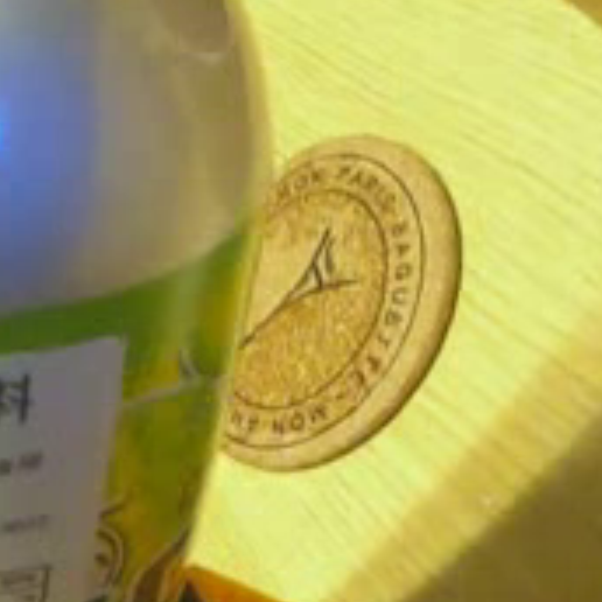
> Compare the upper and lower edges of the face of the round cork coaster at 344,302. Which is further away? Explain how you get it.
Normal (right, down, forward): (-0.67, -0.29, -0.68)
Result: Upper.
